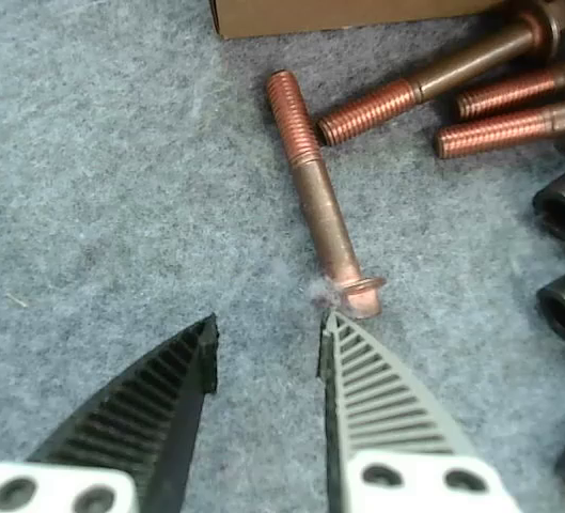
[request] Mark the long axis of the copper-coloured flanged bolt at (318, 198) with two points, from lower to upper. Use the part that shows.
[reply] (359, 320) and (276, 72)
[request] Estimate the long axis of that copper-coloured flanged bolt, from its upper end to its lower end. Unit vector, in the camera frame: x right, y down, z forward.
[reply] (0.29, 0.94, -0.19)
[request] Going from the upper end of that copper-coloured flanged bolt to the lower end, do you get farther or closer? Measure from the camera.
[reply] Closer
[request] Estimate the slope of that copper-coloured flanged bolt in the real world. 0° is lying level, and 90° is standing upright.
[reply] 5°
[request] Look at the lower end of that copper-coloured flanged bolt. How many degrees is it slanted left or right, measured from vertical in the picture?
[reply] 19° right
